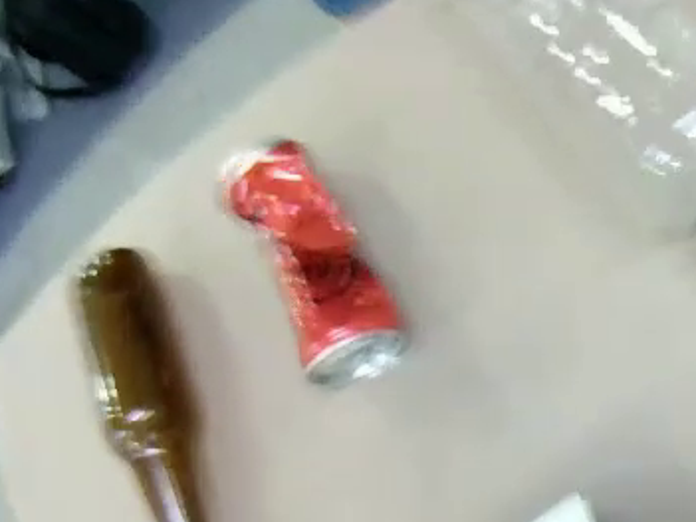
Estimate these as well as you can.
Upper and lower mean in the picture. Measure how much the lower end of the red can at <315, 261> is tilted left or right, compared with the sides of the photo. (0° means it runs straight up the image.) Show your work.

Ends: lower <374, 378>; upper <260, 142>
Result: Right by 26 degrees.

